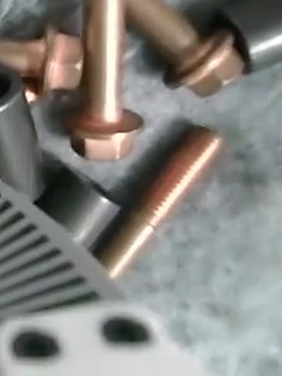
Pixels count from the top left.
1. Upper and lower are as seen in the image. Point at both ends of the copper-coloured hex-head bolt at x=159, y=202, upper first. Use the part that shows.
x=215, y=132 and x=104, y=270
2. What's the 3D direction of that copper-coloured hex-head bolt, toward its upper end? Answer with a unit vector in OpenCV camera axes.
x=0.61, y=-0.79, z=-0.06
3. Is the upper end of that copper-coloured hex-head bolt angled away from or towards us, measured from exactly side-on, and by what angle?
towards us by 3 deg
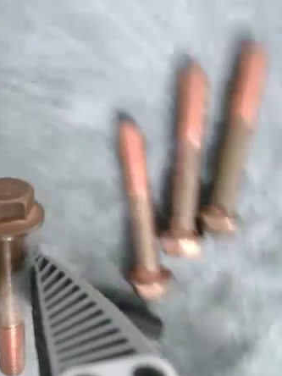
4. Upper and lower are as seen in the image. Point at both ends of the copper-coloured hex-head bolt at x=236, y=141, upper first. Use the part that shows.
x=257, y=41 and x=216, y=232
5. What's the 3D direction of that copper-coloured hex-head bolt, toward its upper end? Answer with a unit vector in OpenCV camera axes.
x=0.16, y=-0.98, z=-0.13
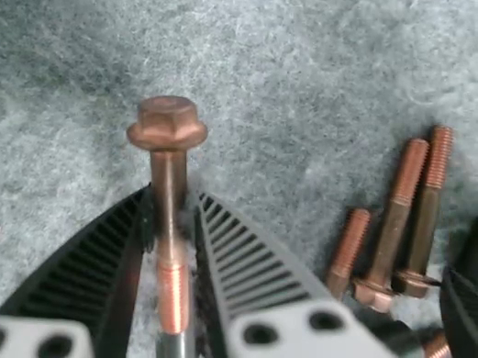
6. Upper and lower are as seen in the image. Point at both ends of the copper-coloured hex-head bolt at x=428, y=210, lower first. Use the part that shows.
x=411, y=296 and x=445, y=126
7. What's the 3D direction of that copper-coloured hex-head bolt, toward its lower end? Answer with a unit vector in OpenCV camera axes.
x=-0.26, y=0.96, z=-0.07
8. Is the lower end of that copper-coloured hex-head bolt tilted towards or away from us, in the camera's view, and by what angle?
towards us by 6 deg
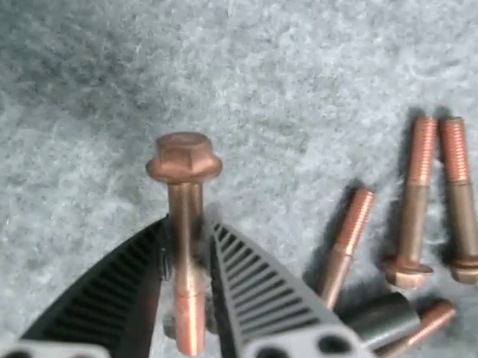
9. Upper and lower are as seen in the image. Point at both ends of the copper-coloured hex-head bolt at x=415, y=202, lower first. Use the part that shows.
x=404, y=288 and x=426, y=116
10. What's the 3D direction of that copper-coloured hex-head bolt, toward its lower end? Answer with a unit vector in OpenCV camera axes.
x=-0.11, y=0.99, z=0.05
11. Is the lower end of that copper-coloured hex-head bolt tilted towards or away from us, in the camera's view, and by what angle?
away from us by 3 deg
